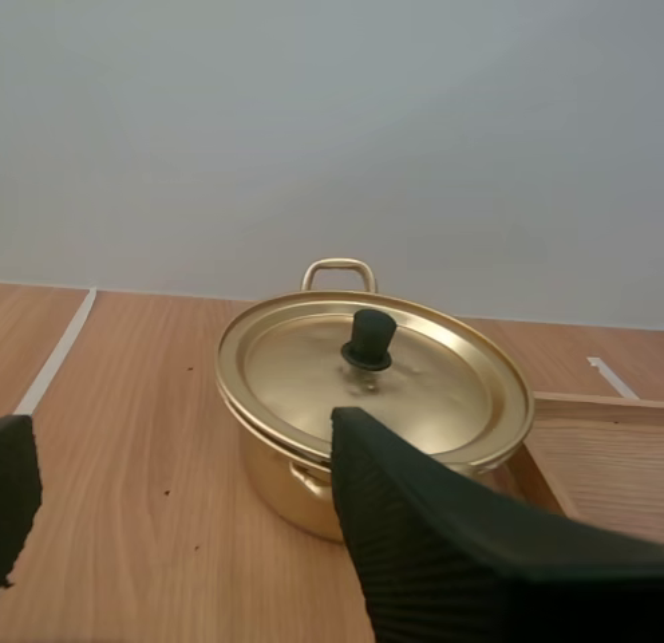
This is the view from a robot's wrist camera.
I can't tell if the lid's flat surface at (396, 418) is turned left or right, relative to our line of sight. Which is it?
right
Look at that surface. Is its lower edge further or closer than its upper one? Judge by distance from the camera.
closer
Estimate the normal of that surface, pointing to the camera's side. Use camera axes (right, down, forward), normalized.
x=0.13, y=-0.87, z=-0.47
